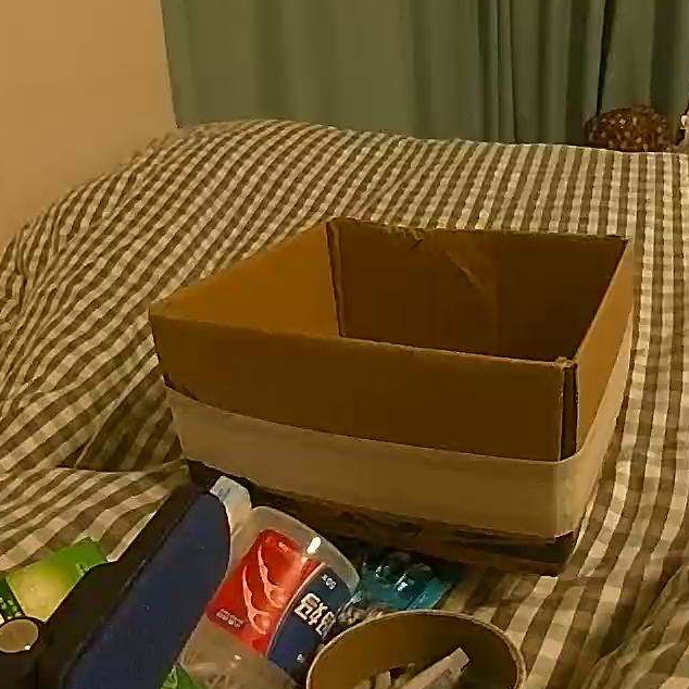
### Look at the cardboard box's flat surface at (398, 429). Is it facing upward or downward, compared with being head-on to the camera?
downward

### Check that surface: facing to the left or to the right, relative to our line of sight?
to the left

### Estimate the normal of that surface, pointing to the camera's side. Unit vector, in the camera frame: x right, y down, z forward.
[-0.45, 0.40, -0.80]

